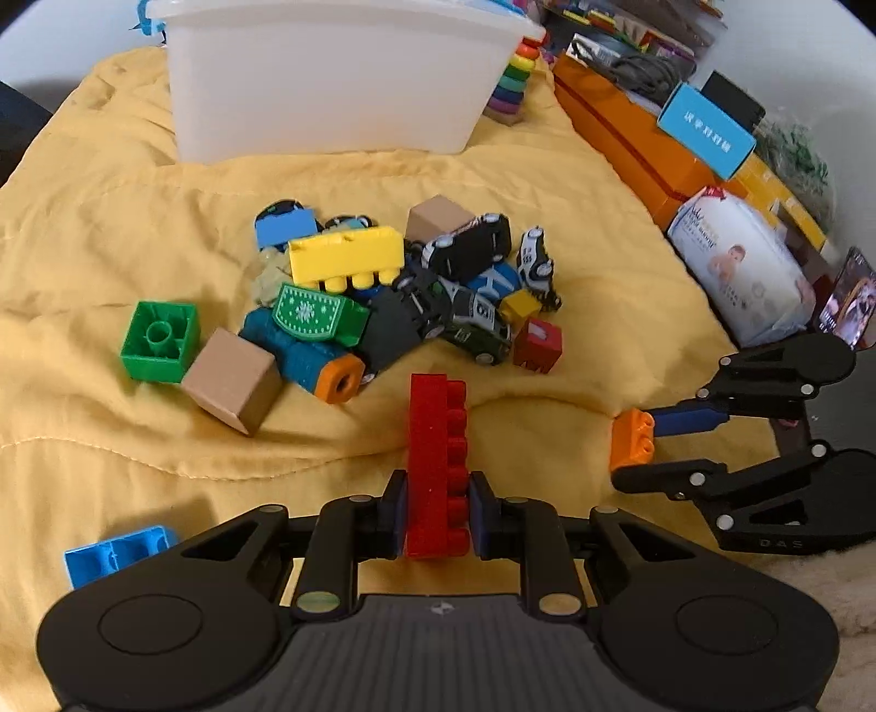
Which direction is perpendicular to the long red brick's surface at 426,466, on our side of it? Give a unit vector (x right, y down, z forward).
x=0.00, y=-0.53, z=-0.85
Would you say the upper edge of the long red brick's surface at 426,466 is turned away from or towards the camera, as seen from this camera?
Away
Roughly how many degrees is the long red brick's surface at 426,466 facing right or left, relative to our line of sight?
1 deg left
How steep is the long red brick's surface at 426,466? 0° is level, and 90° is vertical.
16 deg
